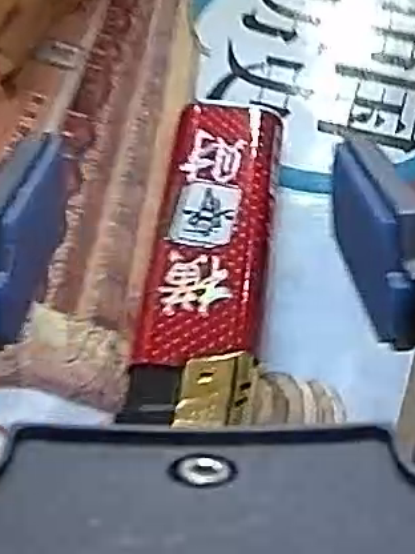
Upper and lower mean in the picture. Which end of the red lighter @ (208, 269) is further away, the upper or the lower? upper
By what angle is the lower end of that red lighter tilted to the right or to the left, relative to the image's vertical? 10° left
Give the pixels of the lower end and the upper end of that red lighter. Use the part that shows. (180, 432) and (235, 103)
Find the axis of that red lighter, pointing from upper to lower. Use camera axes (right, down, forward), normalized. (-0.14, 0.86, -0.50)
